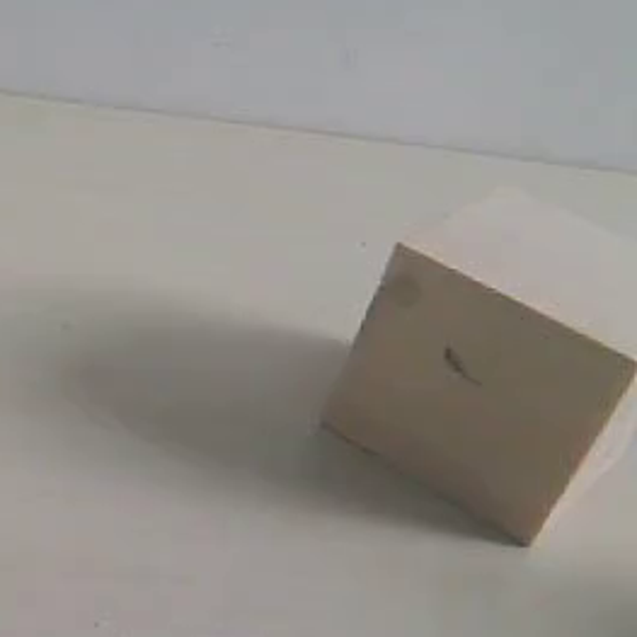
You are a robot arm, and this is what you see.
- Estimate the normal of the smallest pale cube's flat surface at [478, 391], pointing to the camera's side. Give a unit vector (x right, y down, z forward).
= [-0.47, 0.33, -0.82]
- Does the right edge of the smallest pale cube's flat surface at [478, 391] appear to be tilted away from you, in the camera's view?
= Nope.
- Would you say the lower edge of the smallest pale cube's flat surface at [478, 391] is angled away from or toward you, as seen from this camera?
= Away.
